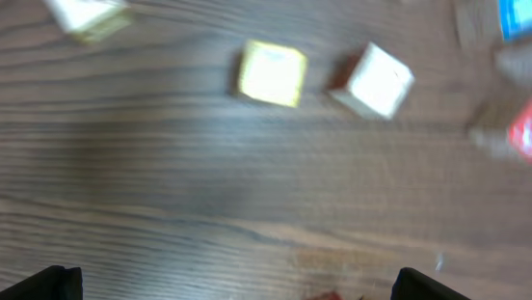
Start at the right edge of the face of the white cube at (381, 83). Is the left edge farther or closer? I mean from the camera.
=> Closer
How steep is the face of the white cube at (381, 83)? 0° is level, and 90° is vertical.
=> 2 deg
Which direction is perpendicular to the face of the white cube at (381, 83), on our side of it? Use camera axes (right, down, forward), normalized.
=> [0.28, 0.18, -0.94]
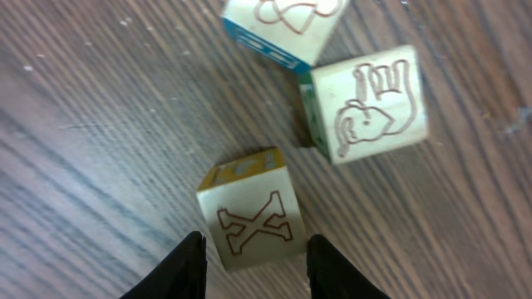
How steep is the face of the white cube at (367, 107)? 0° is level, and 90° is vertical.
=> 1 deg
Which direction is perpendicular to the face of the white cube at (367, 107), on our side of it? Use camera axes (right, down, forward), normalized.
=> [0.03, 0.18, -0.98]
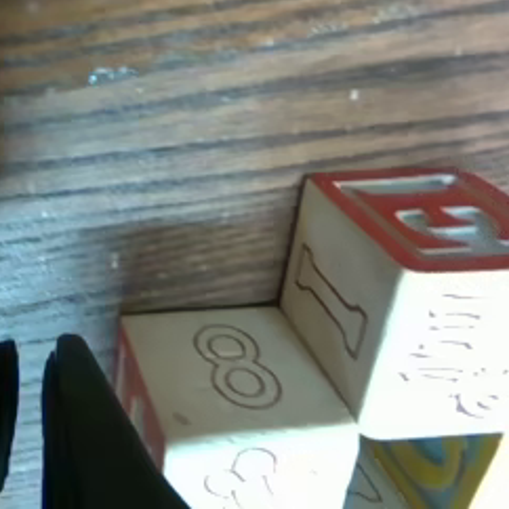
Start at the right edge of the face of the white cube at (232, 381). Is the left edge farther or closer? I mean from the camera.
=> Closer
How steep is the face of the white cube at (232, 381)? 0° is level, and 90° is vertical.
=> 89 deg
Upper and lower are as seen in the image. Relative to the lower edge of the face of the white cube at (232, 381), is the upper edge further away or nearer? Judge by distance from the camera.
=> Further away
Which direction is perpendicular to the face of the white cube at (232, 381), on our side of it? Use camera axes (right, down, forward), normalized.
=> [0.13, -0.85, -0.52]
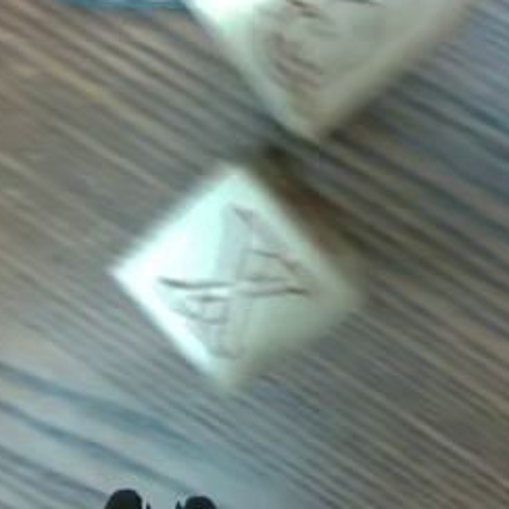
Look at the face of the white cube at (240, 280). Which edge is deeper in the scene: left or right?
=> Left
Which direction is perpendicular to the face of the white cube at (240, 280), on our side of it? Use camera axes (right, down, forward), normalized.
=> [-0.14, 0.18, -0.97]
